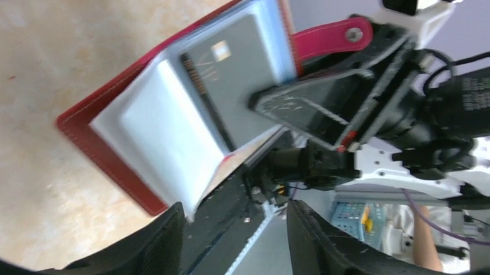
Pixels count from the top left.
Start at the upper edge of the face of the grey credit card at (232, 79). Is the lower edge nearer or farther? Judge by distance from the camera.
farther
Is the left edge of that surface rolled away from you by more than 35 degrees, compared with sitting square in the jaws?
no
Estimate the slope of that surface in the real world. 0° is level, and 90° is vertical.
45 degrees
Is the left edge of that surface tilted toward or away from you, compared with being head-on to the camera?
toward me
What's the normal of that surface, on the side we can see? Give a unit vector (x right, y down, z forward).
(0.36, 0.48, -0.80)
